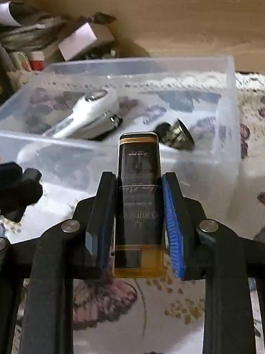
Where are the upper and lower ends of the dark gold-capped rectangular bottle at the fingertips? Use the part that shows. (139, 132) and (138, 277)
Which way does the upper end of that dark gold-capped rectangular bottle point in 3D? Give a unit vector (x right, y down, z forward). (0.02, -0.89, 0.45)
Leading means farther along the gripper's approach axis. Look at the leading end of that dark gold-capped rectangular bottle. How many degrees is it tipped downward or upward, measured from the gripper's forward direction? 36° upward
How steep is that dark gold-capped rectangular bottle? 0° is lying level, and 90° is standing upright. 13°
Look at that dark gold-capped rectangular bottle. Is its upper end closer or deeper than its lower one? deeper
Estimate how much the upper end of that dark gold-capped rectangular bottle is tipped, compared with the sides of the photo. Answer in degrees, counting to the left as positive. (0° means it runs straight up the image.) -1
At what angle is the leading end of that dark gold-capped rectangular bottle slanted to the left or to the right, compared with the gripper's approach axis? 1° to the right
